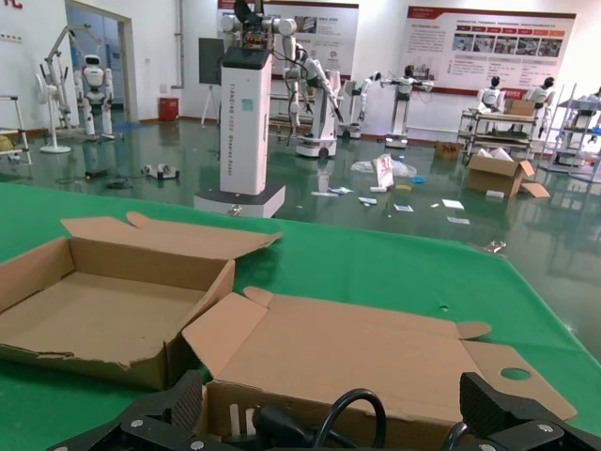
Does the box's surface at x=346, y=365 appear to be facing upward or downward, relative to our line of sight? Upward.
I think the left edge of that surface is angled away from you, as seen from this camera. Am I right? No.
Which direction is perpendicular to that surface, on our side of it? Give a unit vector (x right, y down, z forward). [0.12, -0.98, -0.15]
